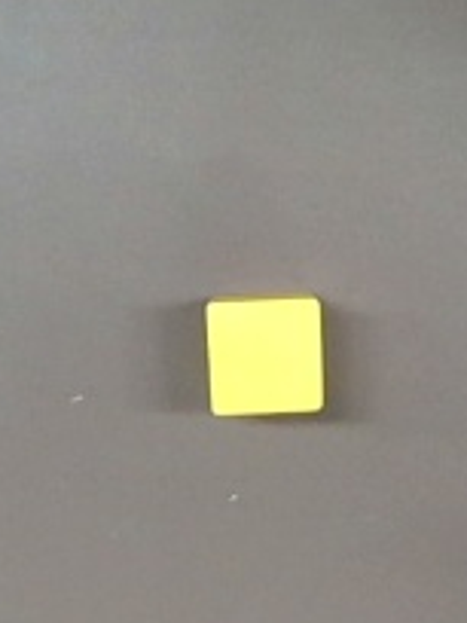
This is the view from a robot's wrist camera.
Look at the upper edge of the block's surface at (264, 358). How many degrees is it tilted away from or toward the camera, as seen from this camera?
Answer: toward by 4°
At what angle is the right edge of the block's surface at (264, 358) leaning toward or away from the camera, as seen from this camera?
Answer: away by 1°
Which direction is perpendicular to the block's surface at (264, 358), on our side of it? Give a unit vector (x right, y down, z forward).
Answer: x=0.00, y=0.03, z=-1.00
